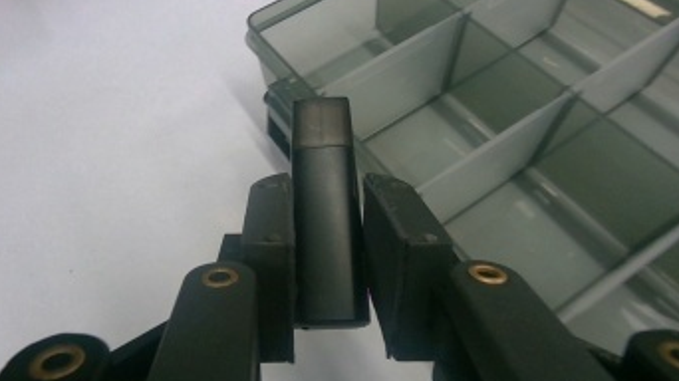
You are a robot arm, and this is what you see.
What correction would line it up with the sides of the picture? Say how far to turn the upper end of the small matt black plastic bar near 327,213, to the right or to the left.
turn it to the right by 3°

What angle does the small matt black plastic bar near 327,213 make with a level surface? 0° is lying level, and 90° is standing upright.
4°

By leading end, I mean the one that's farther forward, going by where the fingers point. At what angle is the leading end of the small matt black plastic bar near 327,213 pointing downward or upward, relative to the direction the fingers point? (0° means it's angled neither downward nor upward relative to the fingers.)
upward by 49°

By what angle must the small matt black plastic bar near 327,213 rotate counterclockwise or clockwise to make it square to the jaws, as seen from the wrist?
turn it clockwise by 2°

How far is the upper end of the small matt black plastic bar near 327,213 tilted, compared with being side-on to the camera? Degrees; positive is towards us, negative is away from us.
-25

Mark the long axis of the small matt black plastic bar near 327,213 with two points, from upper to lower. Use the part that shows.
321,98 and 334,327

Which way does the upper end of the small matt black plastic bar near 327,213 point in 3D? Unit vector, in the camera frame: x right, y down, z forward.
[-0.06, -0.89, 0.45]

